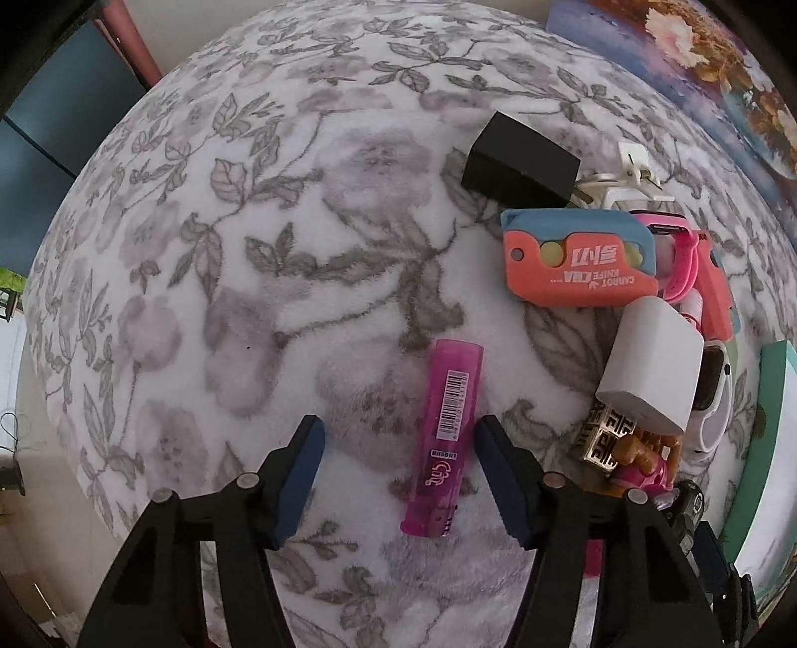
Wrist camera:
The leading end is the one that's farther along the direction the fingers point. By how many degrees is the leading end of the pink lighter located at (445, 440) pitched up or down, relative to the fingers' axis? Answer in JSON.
{"direction": "up", "degrees": 65}
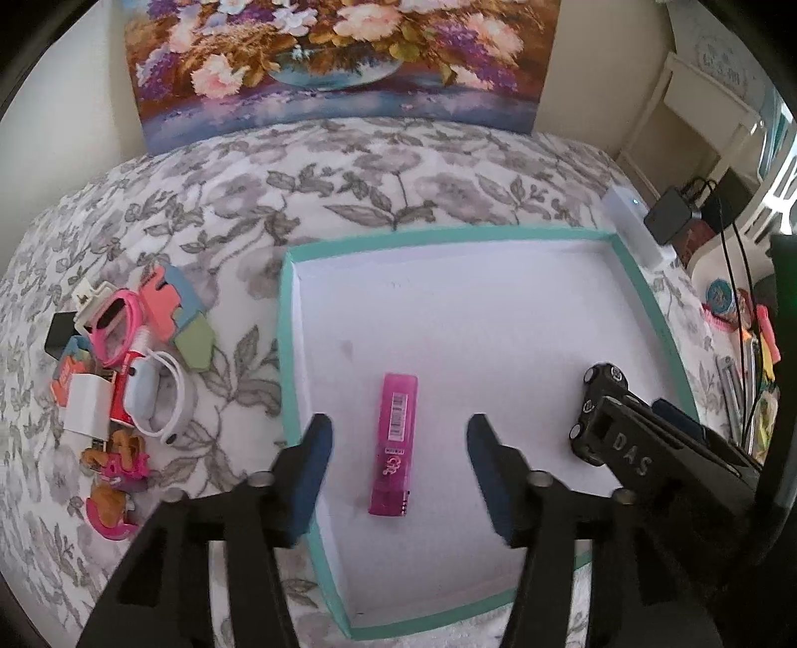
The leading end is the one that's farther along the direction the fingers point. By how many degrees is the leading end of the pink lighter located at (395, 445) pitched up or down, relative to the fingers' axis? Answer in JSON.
{"direction": "up", "degrees": 50}
